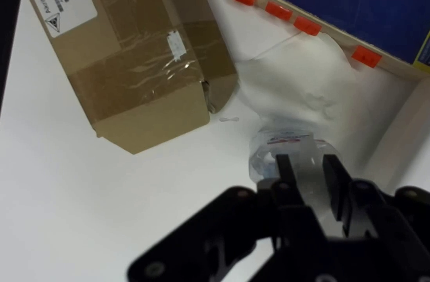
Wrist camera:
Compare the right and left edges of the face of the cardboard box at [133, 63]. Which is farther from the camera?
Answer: Left
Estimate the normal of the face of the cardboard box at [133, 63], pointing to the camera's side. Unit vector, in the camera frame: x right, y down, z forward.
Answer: [-0.20, 0.16, -0.97]
